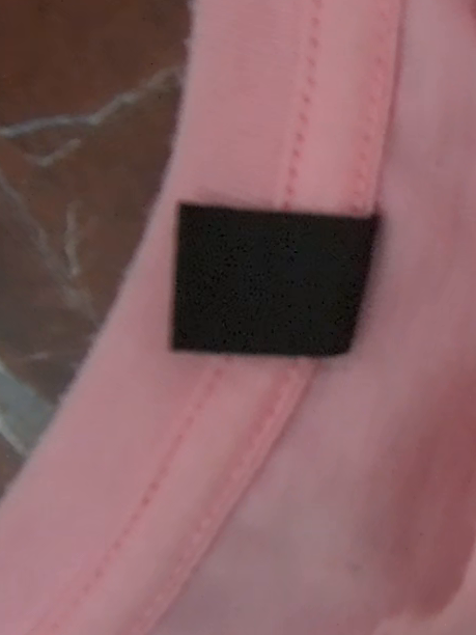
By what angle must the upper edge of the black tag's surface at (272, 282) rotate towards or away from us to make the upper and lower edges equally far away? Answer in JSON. {"turn": "away", "degrees": 7}
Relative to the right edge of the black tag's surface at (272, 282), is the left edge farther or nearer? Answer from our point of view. farther
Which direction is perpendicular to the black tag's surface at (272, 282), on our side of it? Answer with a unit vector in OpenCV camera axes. x=-0.25, y=0.16, z=-0.96
